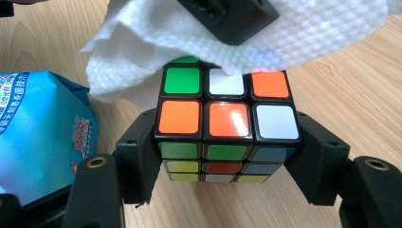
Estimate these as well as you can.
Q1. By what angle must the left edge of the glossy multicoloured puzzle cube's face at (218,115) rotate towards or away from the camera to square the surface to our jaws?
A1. Turn it 2° away from the camera

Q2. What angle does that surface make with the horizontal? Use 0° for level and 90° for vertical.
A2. 2°

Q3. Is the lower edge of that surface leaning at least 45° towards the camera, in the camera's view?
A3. No

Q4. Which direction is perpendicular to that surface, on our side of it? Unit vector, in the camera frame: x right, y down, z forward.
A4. [0.04, -0.51, -0.86]

